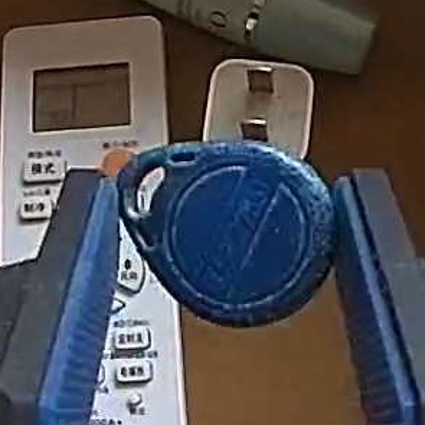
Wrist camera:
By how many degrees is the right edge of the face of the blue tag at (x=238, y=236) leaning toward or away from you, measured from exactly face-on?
Toward by 9 degrees.
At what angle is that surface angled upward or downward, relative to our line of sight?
Down by 4 degrees.
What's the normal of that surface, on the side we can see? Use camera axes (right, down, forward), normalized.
x=-0.18, y=0.05, z=-0.98
